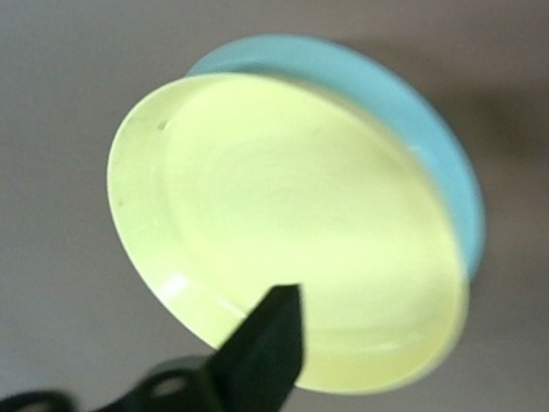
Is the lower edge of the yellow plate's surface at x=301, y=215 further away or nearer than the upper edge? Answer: Further away
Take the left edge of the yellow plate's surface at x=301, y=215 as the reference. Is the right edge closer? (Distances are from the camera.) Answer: Yes
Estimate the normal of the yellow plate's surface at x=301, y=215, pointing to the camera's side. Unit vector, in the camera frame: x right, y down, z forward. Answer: (-0.51, 0.52, -0.68)
